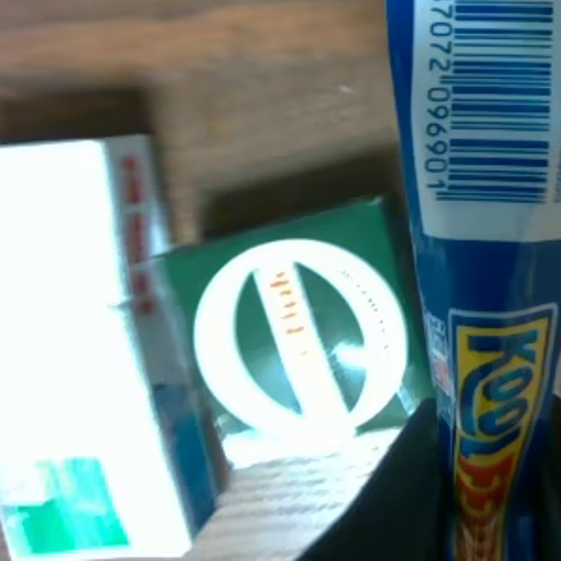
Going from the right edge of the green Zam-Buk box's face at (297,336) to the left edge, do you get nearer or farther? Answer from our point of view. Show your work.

Normal (right, down, forward): [-0.34, 0.26, -0.90]
Result: Farther.

